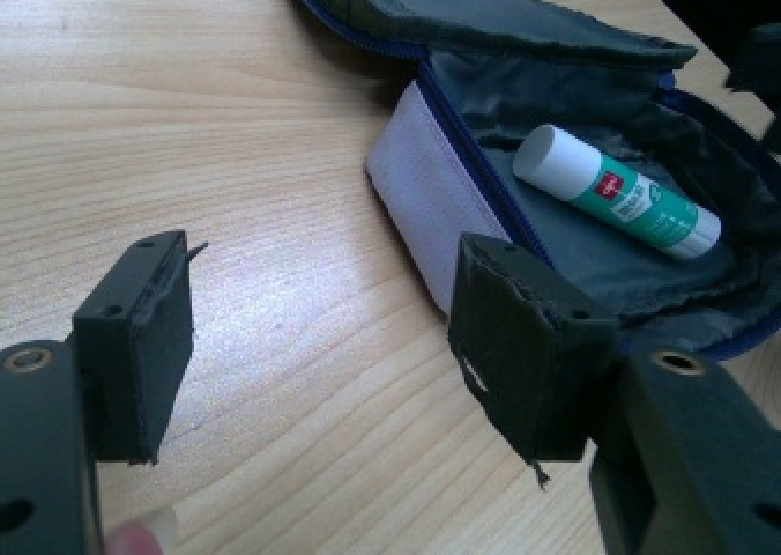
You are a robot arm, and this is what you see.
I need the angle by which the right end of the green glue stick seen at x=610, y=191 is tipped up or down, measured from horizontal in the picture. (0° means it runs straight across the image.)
Down by 28°
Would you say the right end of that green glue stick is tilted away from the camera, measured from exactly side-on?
Yes
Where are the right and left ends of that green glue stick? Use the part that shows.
x=713, y=245 and x=521, y=144
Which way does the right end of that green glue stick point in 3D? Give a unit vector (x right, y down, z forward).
x=0.85, y=0.38, z=0.36
